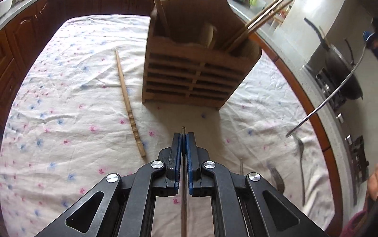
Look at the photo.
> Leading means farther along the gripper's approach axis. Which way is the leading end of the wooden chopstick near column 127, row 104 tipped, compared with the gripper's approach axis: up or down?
up
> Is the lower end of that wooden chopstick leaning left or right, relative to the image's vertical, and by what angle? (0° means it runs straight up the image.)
15° right
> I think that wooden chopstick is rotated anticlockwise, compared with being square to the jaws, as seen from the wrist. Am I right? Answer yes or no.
yes
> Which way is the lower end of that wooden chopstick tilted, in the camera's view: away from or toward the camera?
toward the camera
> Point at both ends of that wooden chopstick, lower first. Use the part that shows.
column 144, row 158 and column 116, row 49
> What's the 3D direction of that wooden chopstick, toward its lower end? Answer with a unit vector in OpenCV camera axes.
x=0.43, y=0.84, z=-0.35
